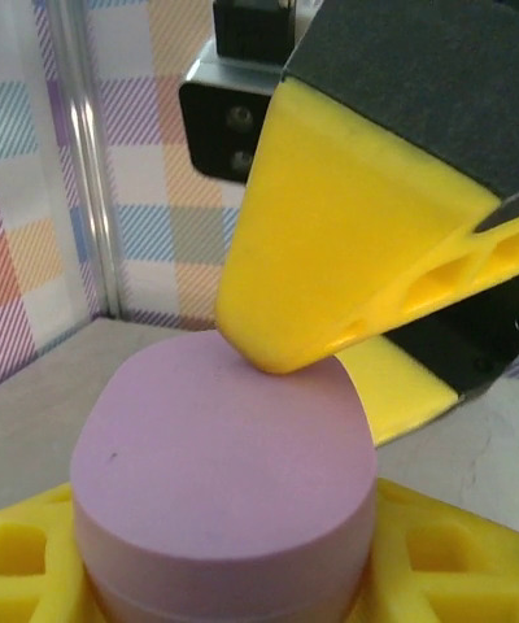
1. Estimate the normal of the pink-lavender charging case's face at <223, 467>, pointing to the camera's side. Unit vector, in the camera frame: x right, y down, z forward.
[0.04, -0.89, -0.46]
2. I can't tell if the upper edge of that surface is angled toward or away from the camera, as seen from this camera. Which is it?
Away.
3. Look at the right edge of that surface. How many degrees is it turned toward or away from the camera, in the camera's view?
1 degree away.
